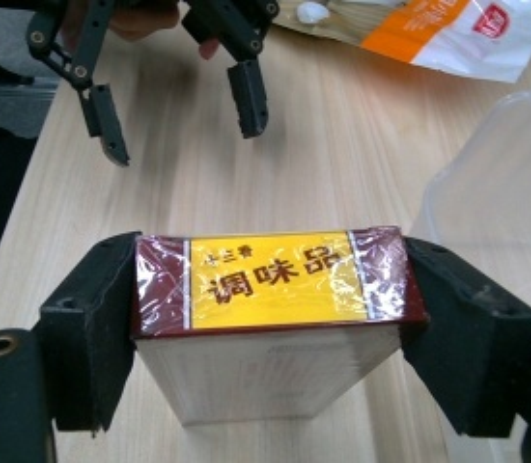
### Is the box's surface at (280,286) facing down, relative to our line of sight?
No.

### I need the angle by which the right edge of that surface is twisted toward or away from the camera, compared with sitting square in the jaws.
2 degrees away from the camera.

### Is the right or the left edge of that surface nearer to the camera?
The left edge.

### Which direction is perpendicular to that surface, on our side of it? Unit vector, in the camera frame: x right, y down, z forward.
[0.12, -0.52, -0.85]

